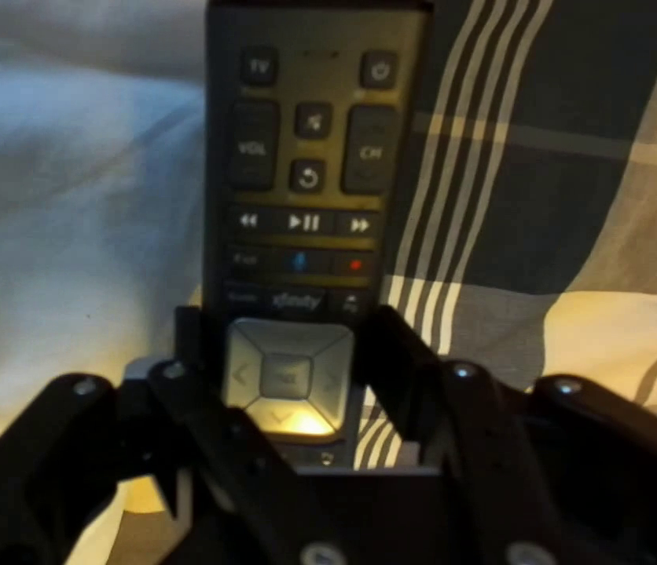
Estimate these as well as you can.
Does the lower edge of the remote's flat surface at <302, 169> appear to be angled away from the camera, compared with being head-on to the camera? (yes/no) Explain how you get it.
Normal (right, down, forward): [0.15, 0.37, -0.92]
Result: yes
